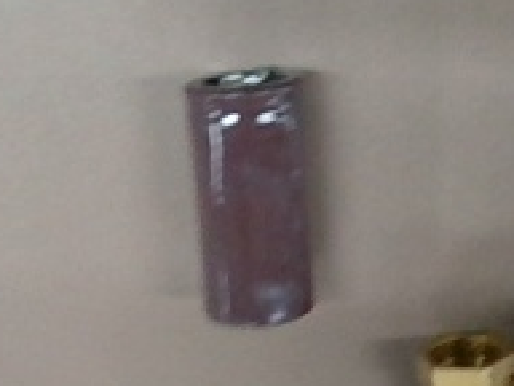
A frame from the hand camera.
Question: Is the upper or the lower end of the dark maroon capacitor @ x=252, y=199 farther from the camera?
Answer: the lower end

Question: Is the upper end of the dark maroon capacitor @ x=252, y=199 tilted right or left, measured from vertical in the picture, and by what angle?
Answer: 3 degrees left

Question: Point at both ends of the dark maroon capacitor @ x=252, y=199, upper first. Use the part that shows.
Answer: x=245, y=70 and x=258, y=324

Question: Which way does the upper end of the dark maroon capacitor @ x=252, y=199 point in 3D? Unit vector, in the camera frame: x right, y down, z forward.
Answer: (-0.05, -0.97, -0.23)

